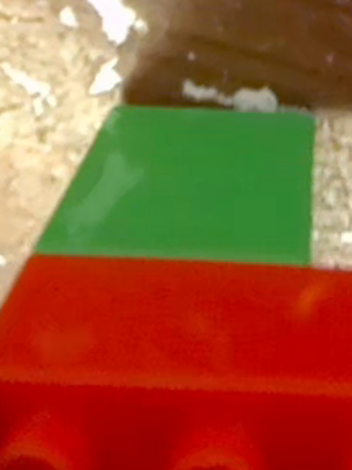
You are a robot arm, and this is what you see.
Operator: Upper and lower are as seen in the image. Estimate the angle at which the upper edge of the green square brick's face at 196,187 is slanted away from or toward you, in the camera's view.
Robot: 62 degrees away
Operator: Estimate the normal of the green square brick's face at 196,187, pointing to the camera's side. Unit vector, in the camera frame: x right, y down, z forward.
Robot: x=0.02, y=-0.86, z=-0.51
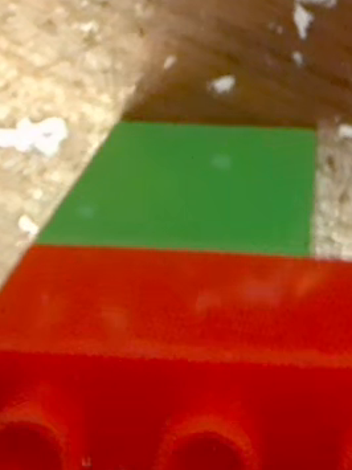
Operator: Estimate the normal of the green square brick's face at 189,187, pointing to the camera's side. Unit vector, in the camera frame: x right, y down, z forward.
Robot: x=0.06, y=-0.90, z=-0.43
